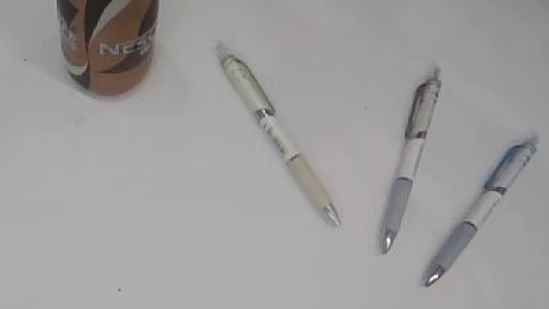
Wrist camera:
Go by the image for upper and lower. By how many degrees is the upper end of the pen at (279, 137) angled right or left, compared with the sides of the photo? 33 deg left
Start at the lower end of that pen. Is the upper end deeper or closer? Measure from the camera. Deeper
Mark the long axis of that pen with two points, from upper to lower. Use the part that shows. (219, 44) and (337, 226)
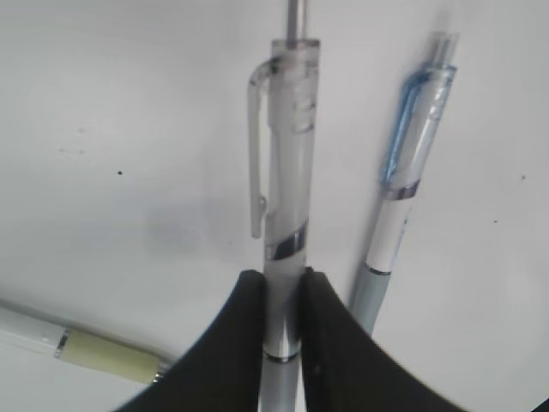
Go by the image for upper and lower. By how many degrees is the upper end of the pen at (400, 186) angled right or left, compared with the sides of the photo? 15 deg right
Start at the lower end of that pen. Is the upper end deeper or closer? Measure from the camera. Closer
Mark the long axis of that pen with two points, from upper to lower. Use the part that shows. (442, 32) and (361, 331)
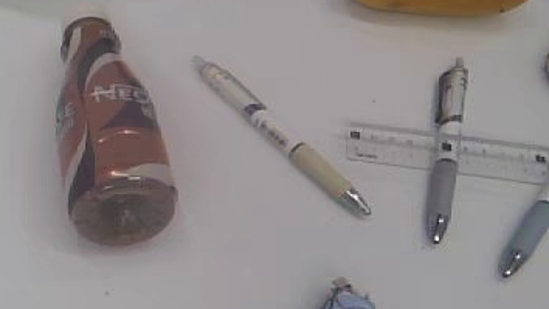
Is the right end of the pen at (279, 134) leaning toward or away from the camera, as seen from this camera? Toward
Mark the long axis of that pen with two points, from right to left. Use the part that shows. (367, 215) and (195, 57)
